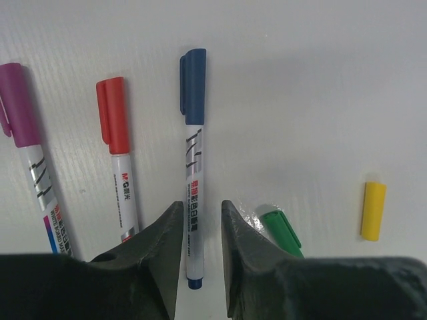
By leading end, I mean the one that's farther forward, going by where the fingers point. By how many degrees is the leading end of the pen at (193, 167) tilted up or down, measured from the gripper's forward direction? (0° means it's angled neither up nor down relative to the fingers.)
up by 48°

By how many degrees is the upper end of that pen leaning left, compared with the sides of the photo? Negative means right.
1

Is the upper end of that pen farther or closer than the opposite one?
closer

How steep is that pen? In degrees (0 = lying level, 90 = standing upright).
1°

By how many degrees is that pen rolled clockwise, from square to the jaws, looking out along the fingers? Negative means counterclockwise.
0

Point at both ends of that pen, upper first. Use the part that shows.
(192, 48) and (195, 289)

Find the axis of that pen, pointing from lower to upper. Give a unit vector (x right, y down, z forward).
x=0.00, y=-1.00, z=-0.10

